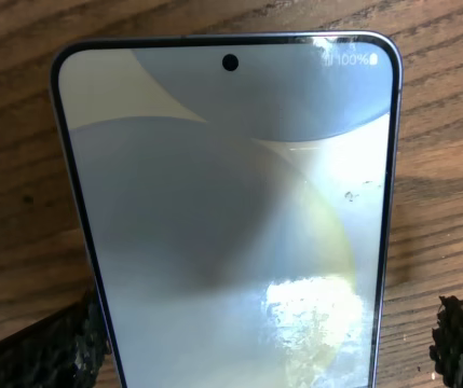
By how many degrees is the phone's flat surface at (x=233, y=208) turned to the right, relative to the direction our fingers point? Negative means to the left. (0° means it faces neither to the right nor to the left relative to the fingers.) 6
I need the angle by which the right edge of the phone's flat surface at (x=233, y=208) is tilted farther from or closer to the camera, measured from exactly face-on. Closer by 1 deg
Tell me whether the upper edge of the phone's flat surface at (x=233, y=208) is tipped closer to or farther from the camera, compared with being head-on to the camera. Closer
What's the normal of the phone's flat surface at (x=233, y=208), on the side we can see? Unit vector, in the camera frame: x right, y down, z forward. [-0.02, 0.34, -0.94]
